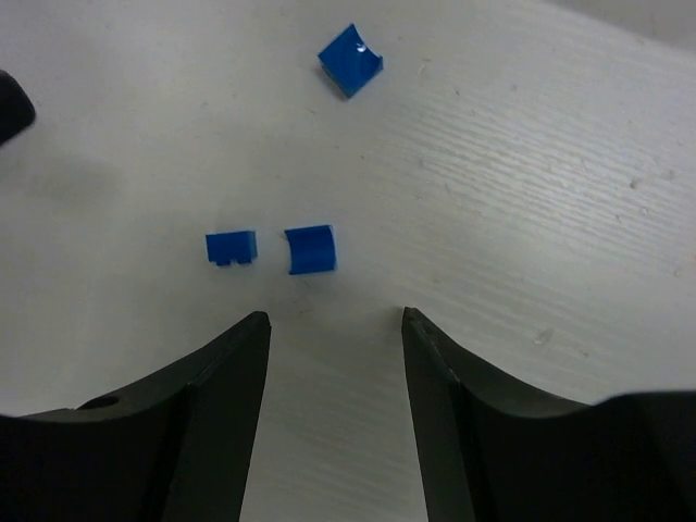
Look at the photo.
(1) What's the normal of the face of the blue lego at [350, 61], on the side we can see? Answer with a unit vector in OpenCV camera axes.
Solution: [0.14, 0.15, -0.98]
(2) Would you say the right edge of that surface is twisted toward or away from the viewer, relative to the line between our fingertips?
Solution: Away from the viewer
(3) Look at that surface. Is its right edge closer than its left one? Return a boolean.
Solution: False
